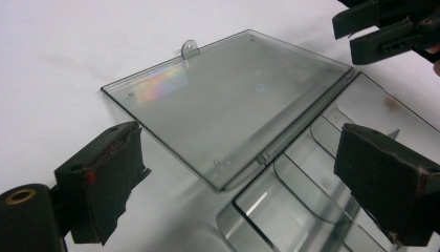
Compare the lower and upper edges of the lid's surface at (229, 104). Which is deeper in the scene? Upper
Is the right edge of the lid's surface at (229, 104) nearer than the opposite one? No
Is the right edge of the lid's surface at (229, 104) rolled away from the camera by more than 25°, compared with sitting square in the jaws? No
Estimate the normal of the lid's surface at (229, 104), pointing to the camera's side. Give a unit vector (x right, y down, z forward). [0.27, -0.54, -0.79]
